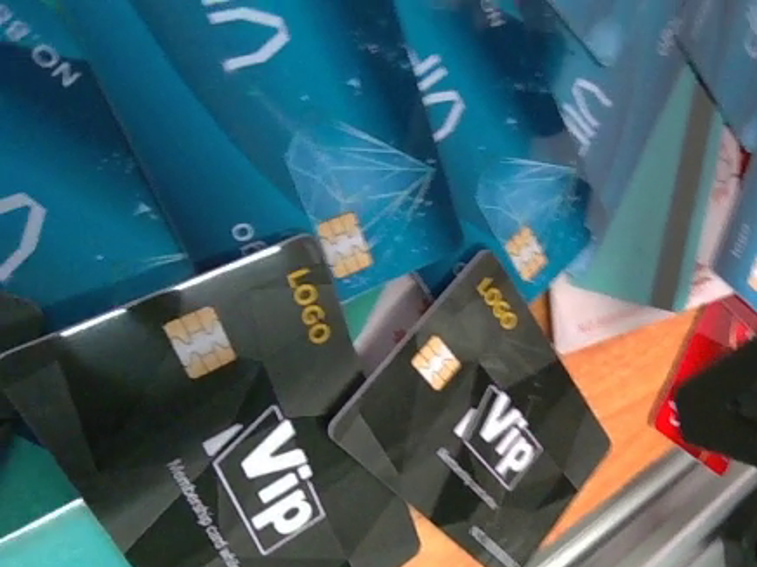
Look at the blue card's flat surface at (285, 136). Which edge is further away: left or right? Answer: The right edge
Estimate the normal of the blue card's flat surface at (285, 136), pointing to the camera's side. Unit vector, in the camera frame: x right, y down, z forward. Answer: [0.48, 0.10, -0.87]
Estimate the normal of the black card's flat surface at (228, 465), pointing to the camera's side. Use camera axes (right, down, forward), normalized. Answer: [0.51, 0.19, -0.84]
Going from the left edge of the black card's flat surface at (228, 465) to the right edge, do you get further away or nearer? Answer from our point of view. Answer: Further away
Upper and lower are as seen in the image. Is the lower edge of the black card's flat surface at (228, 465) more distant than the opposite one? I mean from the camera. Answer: Yes
